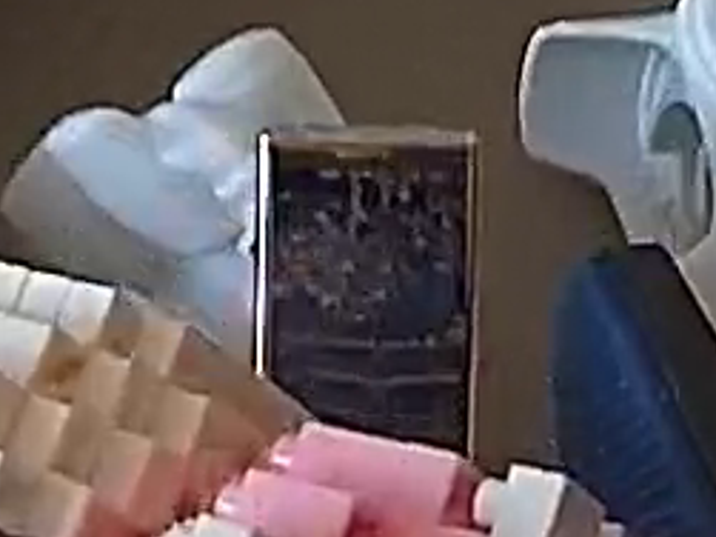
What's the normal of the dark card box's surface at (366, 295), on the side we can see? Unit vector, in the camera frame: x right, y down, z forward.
[0.10, -0.17, -0.98]
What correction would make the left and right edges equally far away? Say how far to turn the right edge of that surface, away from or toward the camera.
Turn it 6 degrees toward the camera
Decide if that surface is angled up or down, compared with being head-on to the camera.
Up
